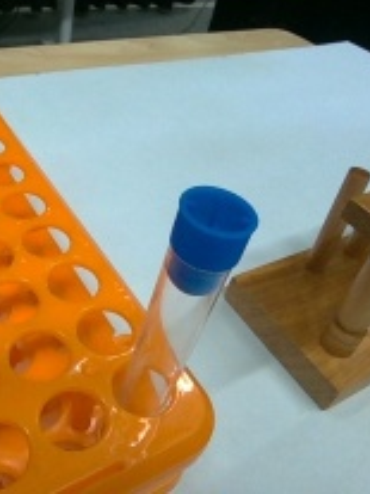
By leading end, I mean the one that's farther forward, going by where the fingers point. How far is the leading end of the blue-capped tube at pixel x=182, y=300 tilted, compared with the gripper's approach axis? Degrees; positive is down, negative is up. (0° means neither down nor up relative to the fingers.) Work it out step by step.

Ends: lower x=133, y=413; upper x=228, y=192
Axis, upper to lower (right, down, forward): [-0.27, 0.69, 0.67]
Fingers: [-0.11, -0.37, 0.92]
Result: 67

